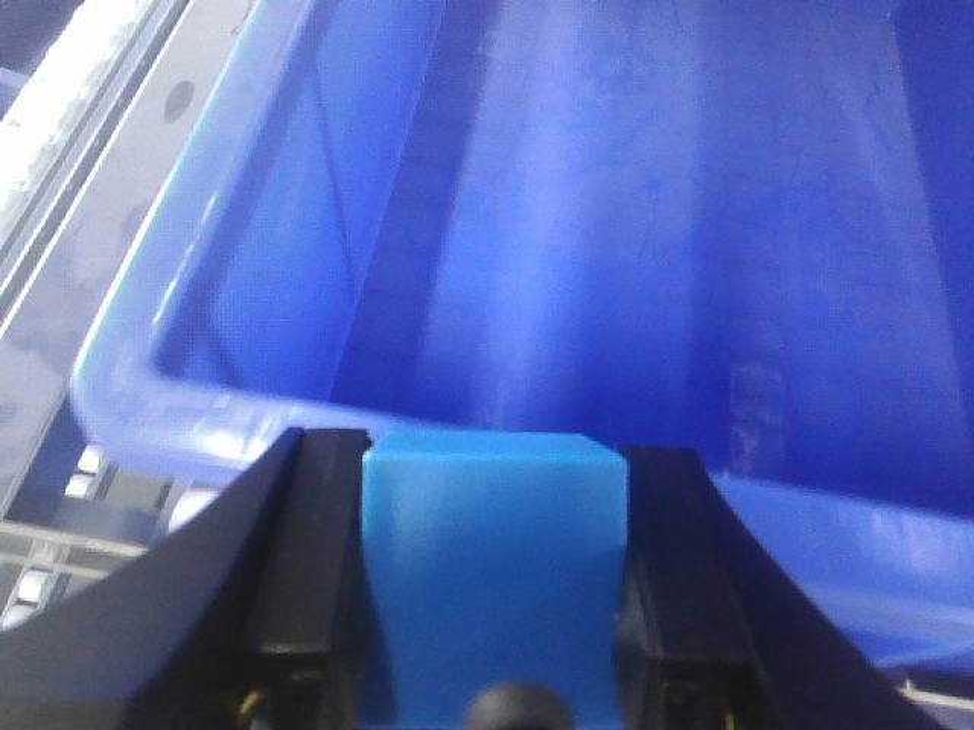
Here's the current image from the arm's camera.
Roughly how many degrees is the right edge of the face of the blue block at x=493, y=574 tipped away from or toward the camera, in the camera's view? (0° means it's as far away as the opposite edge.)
3 degrees away from the camera

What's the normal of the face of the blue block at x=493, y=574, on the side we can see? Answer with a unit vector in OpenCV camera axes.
(0.04, 0.06, -1.00)

